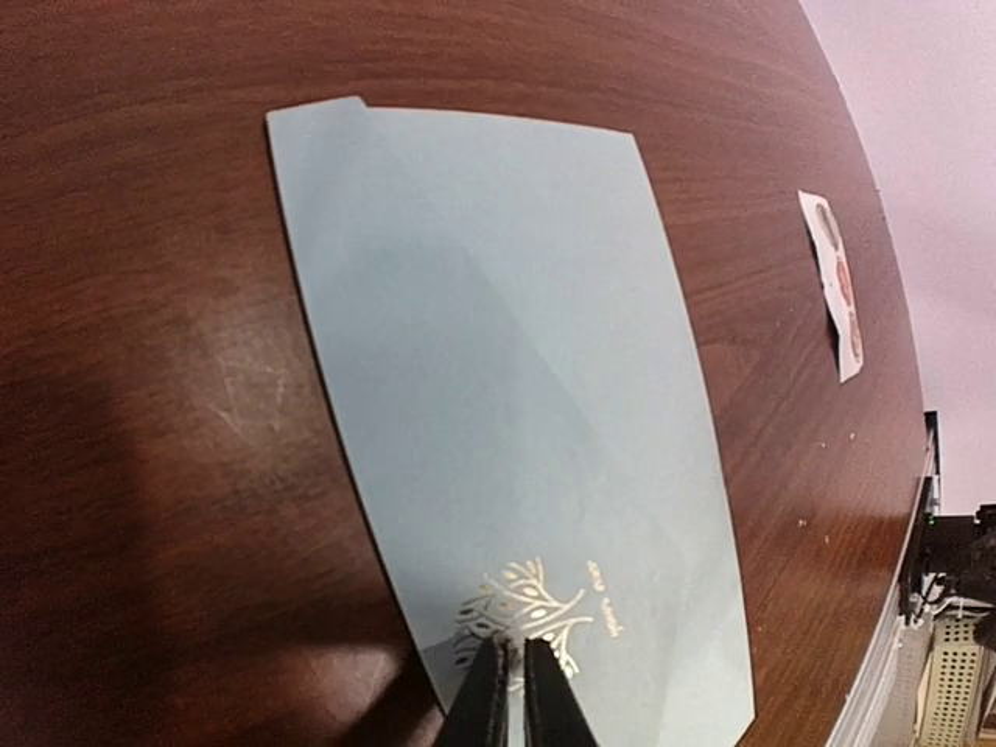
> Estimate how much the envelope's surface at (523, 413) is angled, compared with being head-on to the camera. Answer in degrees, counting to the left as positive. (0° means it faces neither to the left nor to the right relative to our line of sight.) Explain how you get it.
Normal (right, down, forward): (0.60, -0.13, -0.79)
Result: -40
